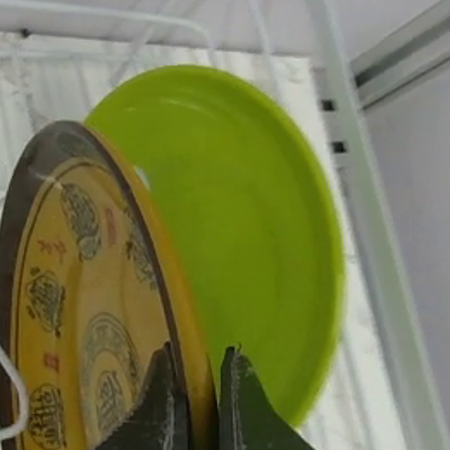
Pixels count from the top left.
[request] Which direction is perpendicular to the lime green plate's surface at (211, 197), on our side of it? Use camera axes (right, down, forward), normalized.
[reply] [-0.52, 0.00, -0.85]
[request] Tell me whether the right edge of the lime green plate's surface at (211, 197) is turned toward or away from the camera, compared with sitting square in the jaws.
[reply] toward
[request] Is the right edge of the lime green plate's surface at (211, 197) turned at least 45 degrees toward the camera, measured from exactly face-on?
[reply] no
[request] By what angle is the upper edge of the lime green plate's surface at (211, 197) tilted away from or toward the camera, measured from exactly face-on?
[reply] away by 2 degrees
